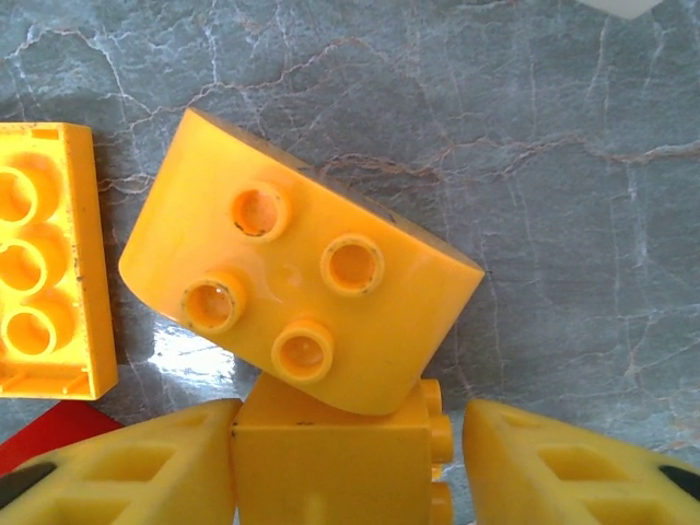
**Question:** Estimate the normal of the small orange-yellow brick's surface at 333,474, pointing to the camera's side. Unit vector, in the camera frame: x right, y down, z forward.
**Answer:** x=-0.05, y=0.17, z=-0.98

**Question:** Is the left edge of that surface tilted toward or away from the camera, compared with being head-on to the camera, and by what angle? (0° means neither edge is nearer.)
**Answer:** Away by 6 deg

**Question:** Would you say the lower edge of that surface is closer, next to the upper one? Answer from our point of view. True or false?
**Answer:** False

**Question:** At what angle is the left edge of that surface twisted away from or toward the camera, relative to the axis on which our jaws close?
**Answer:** Away by 2 deg

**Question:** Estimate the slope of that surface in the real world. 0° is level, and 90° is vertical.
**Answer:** 2 deg

